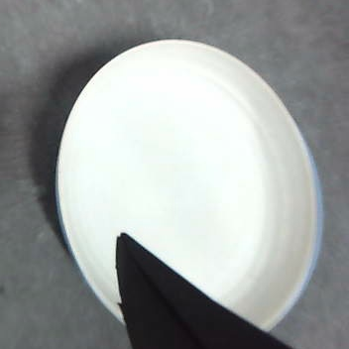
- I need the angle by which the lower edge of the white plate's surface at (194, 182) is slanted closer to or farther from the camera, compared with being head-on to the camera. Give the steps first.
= Normal (right, down, forward): (0.52, -0.11, -0.85)
Result: closer to the camera by 6 degrees
